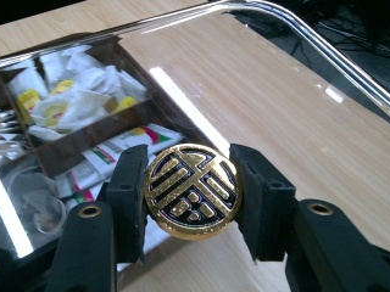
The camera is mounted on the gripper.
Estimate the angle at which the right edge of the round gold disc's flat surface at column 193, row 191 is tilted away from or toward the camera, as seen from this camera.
away by 5 degrees
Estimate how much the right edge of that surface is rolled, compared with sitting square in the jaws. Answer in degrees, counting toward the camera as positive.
2
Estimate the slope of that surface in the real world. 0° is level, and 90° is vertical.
7 degrees
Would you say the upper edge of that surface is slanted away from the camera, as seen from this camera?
yes
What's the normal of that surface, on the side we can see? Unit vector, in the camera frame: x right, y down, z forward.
(0.08, -0.48, -0.88)
